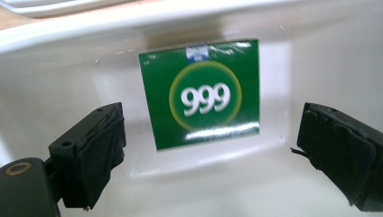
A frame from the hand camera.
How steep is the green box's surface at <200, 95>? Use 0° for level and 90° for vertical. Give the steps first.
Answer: Normal (right, down, forward): [0.13, 0.30, -0.95]
Up: [0.14, 0.29, -0.95]
Result: 0°
